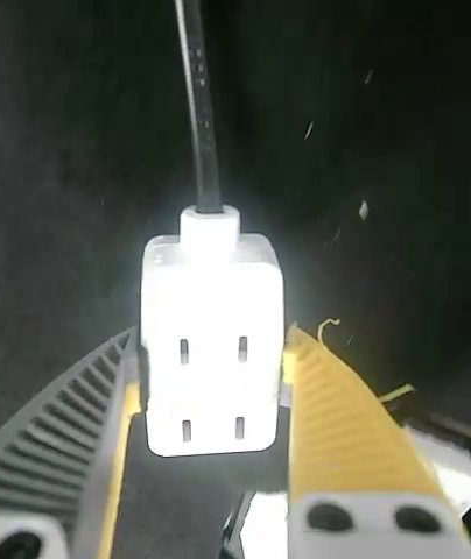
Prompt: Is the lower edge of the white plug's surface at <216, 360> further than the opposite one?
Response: Yep.

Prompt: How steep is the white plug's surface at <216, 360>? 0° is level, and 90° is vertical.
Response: 14 degrees.

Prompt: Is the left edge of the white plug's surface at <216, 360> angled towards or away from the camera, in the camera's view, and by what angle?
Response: 6 degrees towards.

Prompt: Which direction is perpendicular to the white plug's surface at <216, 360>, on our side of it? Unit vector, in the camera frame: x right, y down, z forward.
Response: [0.12, 0.41, -0.90]

